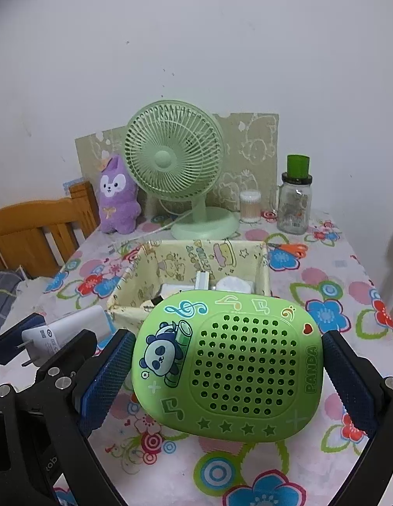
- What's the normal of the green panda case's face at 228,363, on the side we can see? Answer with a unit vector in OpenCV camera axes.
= x=-0.10, y=-0.60, z=-0.80
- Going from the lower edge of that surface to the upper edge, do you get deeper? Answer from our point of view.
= Yes.
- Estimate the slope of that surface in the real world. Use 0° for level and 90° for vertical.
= 19 degrees.
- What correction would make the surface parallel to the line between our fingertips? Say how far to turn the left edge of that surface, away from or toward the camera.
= 0 degrees.
